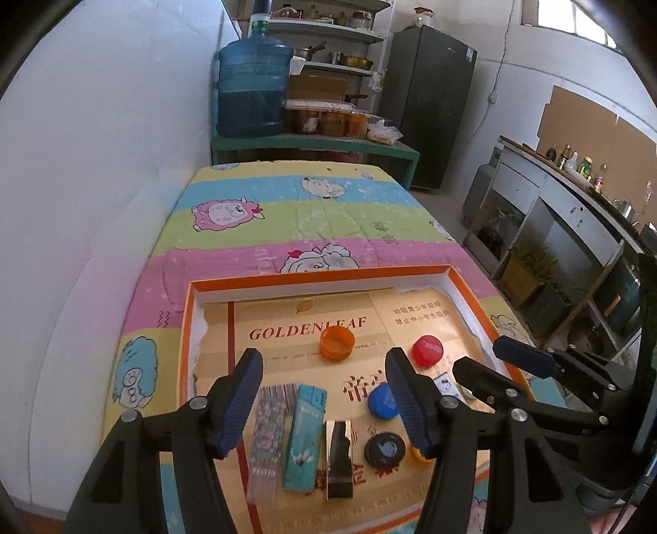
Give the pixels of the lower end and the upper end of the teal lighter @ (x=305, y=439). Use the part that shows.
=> (x=296, y=491) and (x=314, y=386)
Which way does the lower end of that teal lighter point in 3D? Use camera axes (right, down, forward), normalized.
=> [-0.13, 0.68, -0.72]
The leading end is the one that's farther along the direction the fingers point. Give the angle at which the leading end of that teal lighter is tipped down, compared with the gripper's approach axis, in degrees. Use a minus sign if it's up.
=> -33
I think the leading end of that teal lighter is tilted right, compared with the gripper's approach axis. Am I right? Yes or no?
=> Yes
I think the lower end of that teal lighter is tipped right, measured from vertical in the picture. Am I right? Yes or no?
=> No
